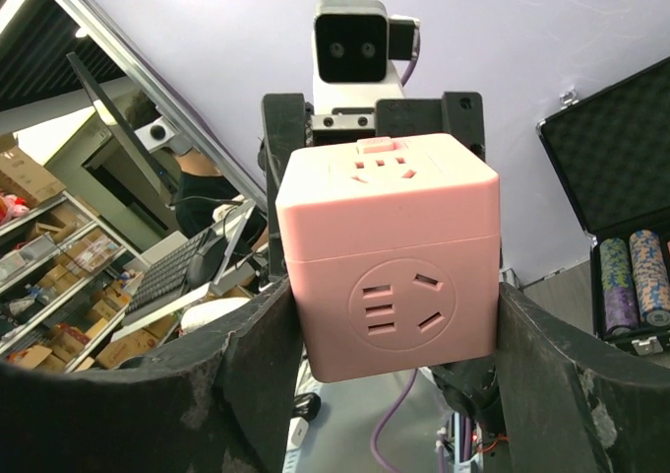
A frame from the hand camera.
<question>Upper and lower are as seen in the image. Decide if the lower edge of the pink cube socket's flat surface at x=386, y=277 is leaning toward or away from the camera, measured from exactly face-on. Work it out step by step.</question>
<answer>Normal (right, down, forward): x=-0.07, y=0.38, z=-0.92
Result: Away from the camera</answer>
